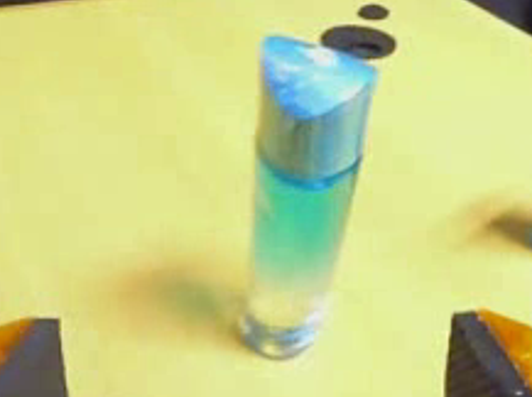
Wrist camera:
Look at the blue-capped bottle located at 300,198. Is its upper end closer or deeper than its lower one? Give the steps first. Ends: upper 322,40; lower 277,355
Axis, lower to upper (right, down, forward): [0.07, -0.74, -0.67]
Result: closer
